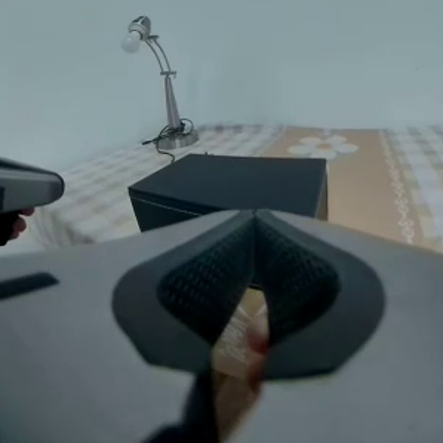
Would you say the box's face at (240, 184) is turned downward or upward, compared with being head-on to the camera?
upward
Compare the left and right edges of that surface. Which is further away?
the left edge
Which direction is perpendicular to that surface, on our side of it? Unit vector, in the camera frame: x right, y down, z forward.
[-0.16, -0.79, -0.59]
